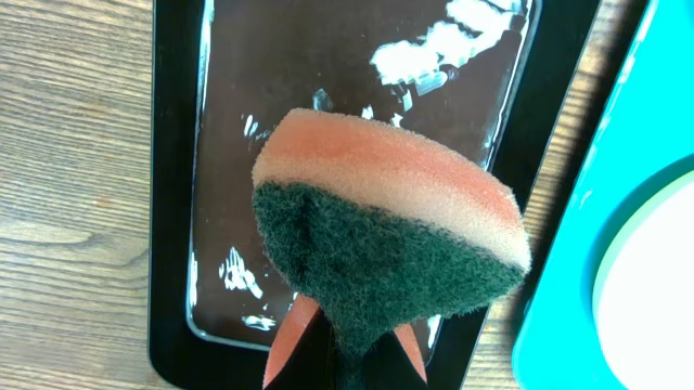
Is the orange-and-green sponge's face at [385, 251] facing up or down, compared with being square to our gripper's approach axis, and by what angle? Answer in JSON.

{"direction": "down", "degrees": 5}

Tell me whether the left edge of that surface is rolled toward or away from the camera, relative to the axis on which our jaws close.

Away

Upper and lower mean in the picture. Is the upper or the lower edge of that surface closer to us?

Upper

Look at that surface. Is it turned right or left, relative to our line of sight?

Left

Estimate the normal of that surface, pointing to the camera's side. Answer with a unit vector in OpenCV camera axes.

(-0.22, 0.51, -0.84)

